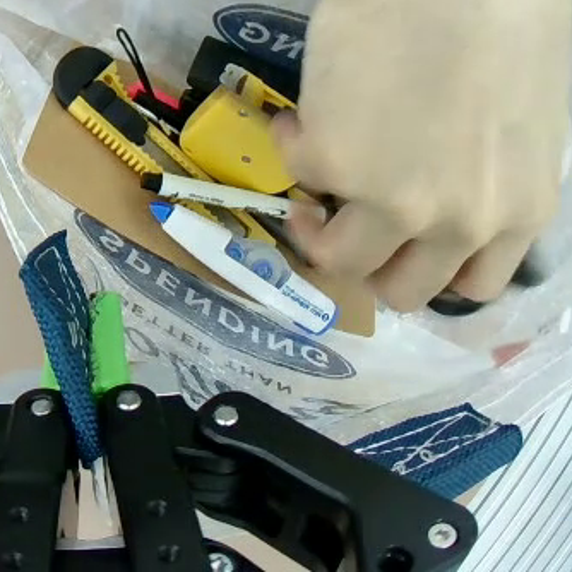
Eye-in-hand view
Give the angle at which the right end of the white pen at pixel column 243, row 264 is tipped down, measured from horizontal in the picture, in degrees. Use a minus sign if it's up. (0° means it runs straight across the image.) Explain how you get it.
Ends: right column 335, row 324; left column 151, row 204
Result: 33
